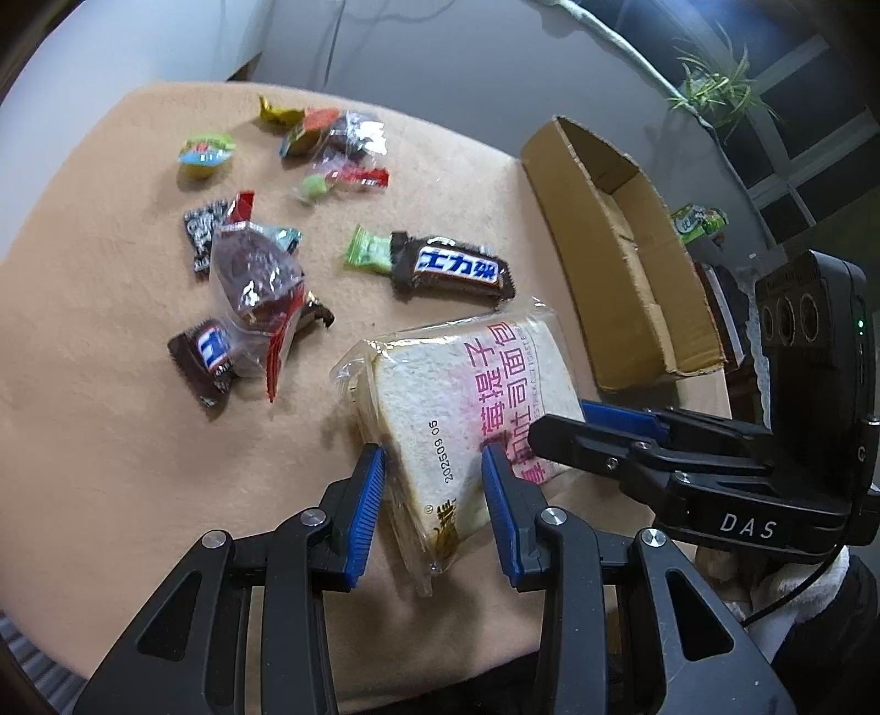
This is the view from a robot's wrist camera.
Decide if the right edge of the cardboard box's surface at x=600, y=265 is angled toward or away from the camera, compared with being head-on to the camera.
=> toward
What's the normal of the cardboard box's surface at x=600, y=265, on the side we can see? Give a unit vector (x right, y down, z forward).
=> [-0.94, 0.09, -0.32]
